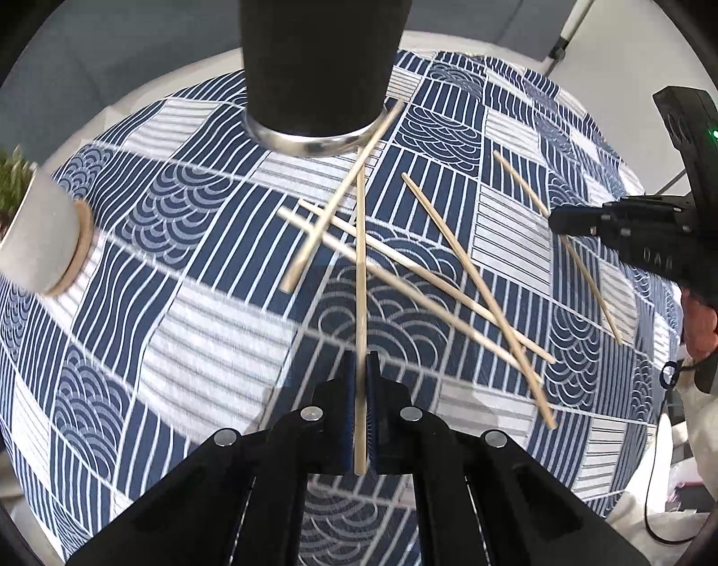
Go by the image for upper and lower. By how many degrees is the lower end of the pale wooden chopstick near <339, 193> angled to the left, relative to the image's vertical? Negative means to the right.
32
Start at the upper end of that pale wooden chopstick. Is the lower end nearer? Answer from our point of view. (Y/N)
Y
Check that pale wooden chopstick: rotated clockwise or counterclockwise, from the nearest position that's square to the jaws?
CW
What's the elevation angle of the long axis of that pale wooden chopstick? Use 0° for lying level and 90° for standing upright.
0°
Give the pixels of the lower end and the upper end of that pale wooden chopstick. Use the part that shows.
<283, 291> and <401, 101>
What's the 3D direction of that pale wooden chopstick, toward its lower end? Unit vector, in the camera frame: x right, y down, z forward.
(-0.38, 0.85, -0.37)
